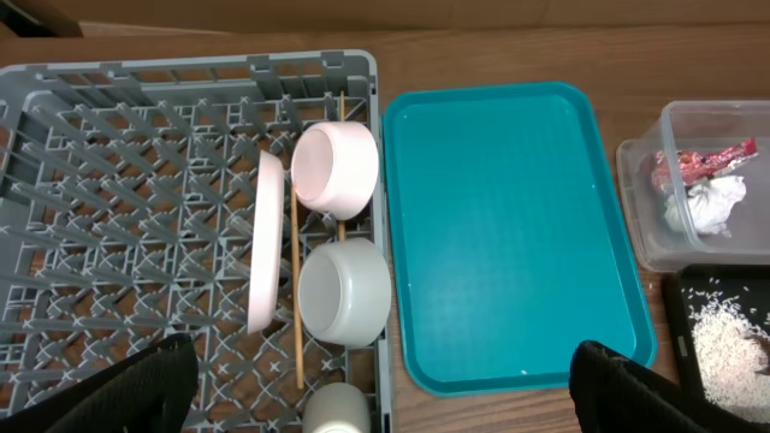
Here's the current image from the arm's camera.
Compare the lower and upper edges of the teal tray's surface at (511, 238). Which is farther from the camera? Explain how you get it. Normal (right, down, forward): [-0.01, -0.31, -0.95]
Result: Upper.
